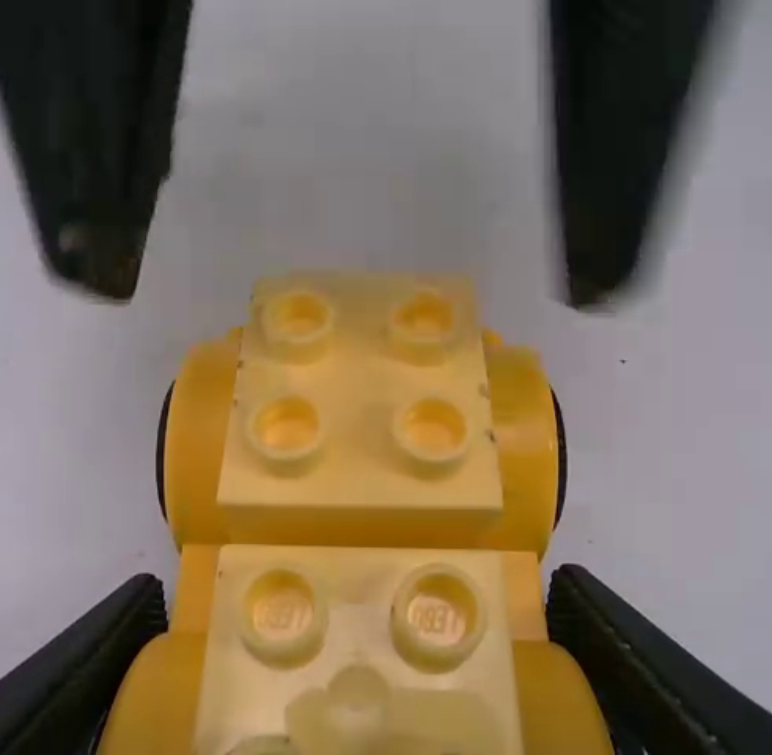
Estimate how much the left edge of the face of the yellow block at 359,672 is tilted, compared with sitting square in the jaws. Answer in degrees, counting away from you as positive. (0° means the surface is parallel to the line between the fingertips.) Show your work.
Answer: Normal (right, down, forward): [0.04, -0.55, -0.83]
Line between the fingertips: [1.00, -0.01, 0.05]
Result: 0
